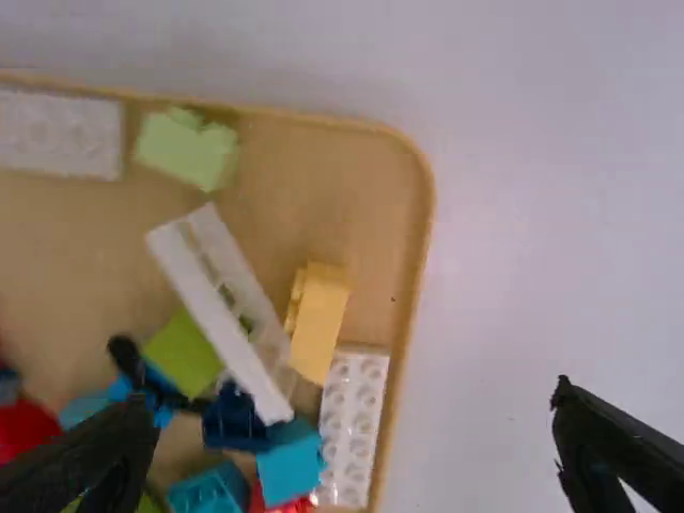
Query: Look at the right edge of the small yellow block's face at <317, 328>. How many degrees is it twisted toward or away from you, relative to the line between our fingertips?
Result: 3 deg away from me.
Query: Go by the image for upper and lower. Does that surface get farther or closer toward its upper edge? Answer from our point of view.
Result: Closer.
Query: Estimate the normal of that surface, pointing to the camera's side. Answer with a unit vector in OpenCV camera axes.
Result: x=0.03, y=0.27, z=-0.96
